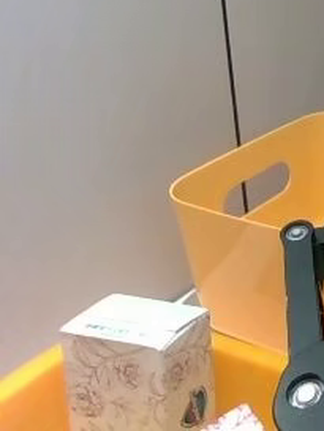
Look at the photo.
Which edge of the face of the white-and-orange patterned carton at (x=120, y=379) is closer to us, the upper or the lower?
Upper.

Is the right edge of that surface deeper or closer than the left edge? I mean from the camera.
Closer.

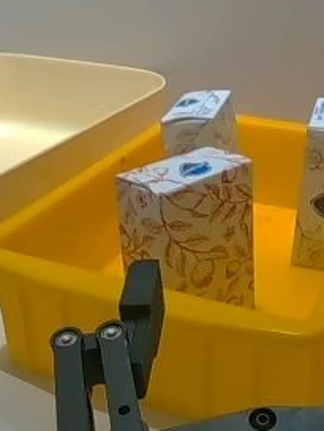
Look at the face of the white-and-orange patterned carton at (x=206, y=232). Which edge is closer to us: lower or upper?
Upper.

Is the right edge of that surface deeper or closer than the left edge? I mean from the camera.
Deeper.

